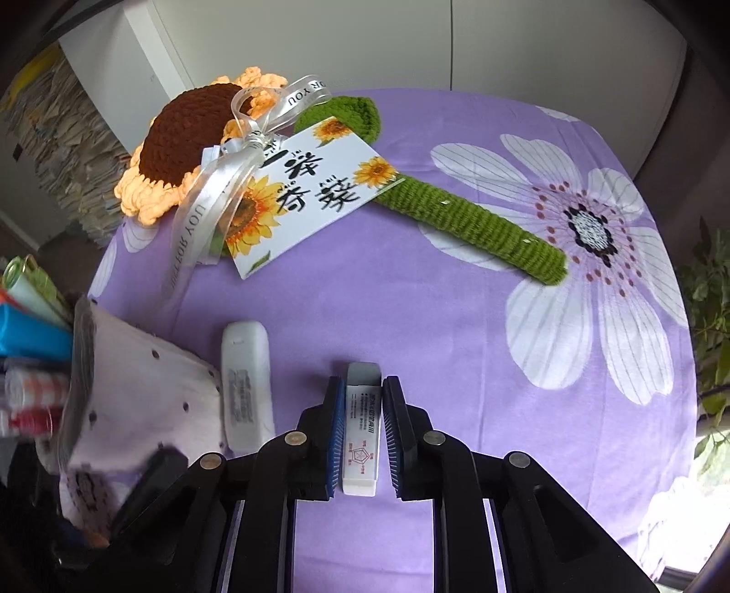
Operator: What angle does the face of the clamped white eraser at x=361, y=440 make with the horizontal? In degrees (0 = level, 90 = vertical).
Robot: 5°.
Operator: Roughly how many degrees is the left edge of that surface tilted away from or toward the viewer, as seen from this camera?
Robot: 3° away.
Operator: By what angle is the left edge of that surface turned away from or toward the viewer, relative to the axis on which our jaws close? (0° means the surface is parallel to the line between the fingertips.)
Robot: 3° away.
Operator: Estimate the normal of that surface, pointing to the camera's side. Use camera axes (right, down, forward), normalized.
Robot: (-0.04, -0.43, -0.90)
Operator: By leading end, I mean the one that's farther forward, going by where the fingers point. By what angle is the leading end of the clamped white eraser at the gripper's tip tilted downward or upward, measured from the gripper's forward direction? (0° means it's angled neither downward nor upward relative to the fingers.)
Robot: 53° up.
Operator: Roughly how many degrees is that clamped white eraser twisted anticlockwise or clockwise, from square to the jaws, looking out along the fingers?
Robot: 4° clockwise.
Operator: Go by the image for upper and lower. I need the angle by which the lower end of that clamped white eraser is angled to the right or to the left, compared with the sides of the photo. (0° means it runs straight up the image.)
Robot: 3° left.
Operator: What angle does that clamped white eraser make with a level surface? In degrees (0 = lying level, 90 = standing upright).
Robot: 1°.
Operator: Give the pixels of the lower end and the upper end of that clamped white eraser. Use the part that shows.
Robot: x=357, y=496 and x=365, y=362
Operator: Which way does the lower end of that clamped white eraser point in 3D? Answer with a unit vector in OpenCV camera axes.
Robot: (-0.05, 0.90, -0.44)
